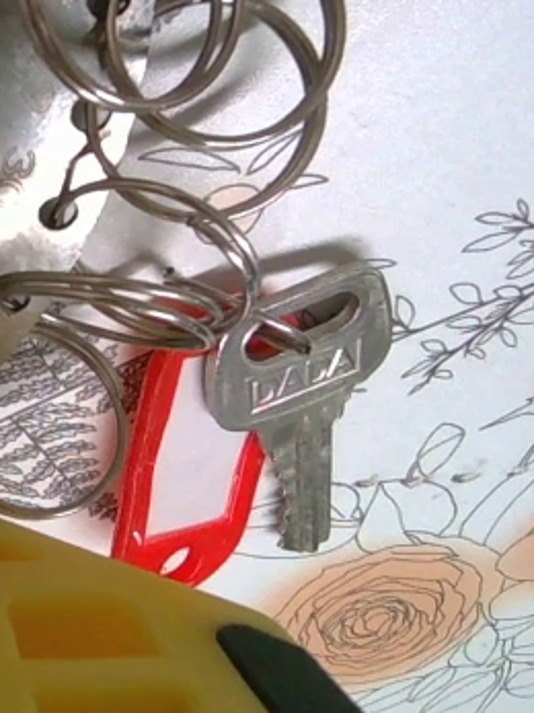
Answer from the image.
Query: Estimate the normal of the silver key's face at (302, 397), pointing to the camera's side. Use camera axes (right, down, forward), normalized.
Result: (0.41, 0.59, -0.69)
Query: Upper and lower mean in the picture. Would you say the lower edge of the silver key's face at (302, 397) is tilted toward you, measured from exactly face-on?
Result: nope
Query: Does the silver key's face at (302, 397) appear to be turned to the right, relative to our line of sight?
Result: yep
